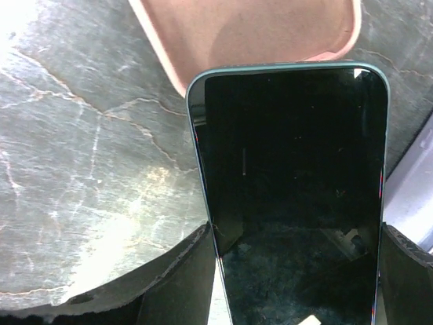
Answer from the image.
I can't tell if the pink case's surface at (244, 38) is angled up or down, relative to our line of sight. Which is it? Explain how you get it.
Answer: Normal (right, down, forward): [0.15, 0.53, -0.84]
Result: down
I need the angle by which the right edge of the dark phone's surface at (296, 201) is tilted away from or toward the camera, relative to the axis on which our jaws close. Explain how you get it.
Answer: Normal (right, down, forward): [-0.24, 0.34, -0.91]
Line between the fingertips: [0.97, -0.01, -0.24]
Result: 1 degree toward
